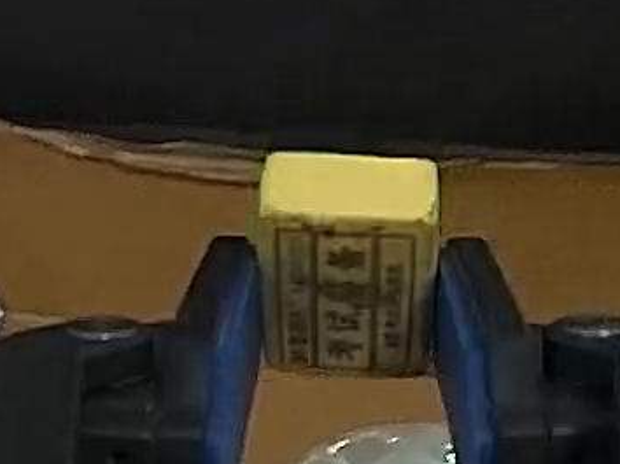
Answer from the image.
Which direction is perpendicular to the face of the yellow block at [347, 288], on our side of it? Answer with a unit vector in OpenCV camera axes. x=-0.11, y=0.49, z=-0.87
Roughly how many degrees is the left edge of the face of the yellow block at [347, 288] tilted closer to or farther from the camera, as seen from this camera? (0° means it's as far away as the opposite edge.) 5° farther
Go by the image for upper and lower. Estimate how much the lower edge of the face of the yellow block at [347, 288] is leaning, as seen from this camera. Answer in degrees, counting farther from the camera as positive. 32
